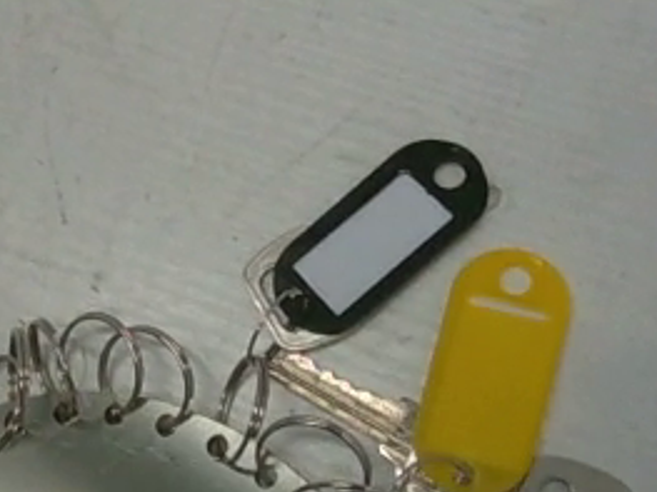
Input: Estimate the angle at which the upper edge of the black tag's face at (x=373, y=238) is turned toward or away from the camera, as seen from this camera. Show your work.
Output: Normal (right, down, forward): [-0.11, -0.22, -0.97]
Result: away from the camera by 13 degrees
